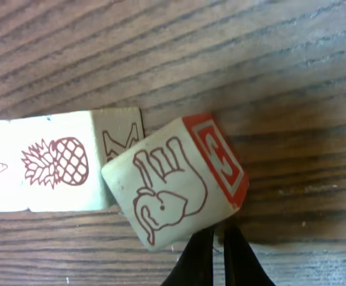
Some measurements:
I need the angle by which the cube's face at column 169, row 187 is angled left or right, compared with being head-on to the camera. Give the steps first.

Normal (right, down, forward): (-0.39, 0.16, -0.91)
Result: left by 25°

